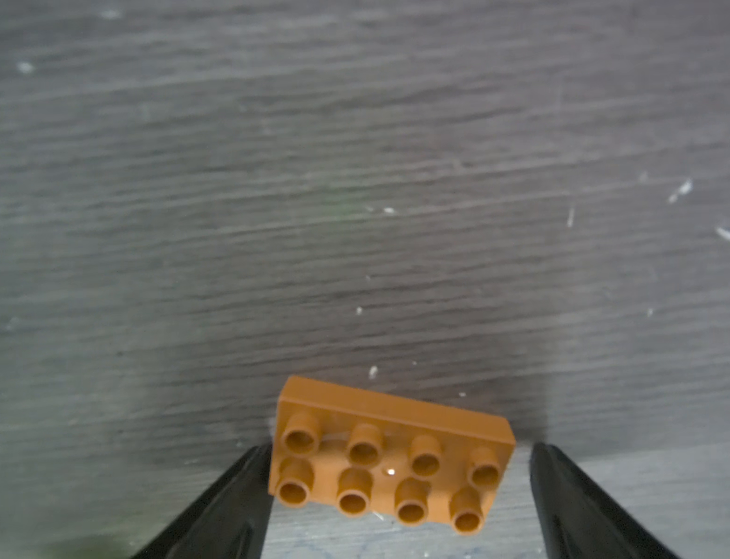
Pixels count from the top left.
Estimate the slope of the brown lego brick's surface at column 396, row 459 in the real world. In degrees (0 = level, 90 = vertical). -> 1°
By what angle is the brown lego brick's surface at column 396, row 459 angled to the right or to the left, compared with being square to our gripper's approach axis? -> To the right by 1°
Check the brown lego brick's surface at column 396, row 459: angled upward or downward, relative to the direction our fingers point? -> Upward
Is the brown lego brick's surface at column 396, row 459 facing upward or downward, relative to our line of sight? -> Downward
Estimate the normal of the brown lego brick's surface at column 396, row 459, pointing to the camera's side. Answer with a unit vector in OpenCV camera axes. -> x=-0.14, y=0.30, z=-0.94
